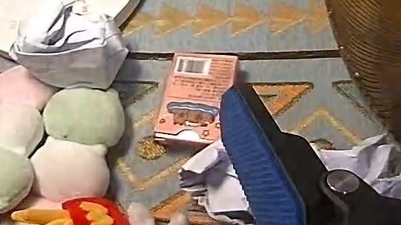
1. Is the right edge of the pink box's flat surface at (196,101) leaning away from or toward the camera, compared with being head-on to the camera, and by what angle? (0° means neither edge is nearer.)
Toward by 9 degrees.
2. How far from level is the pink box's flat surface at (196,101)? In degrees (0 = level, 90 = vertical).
1 degree.
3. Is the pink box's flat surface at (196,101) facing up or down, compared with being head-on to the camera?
Up.
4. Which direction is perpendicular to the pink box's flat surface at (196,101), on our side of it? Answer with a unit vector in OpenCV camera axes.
[-0.14, -0.38, -0.91]
